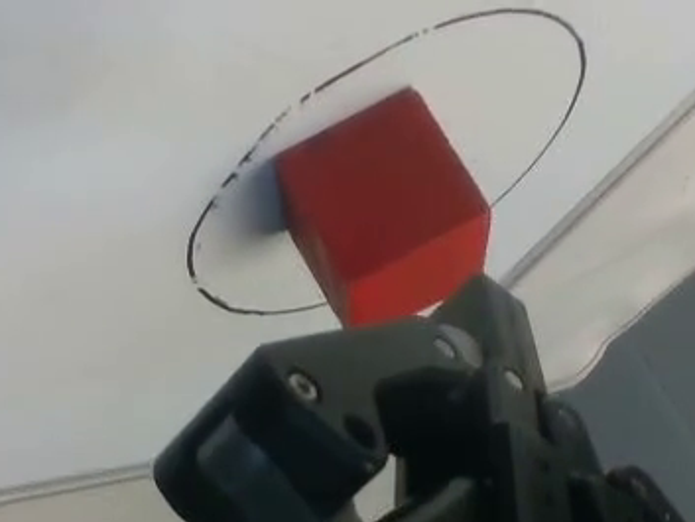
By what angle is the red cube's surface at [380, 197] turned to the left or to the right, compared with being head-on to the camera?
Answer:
6° left
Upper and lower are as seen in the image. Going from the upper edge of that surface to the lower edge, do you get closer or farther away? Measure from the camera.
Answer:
closer
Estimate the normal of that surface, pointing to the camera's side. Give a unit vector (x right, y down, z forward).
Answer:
[-0.11, -0.40, -0.91]
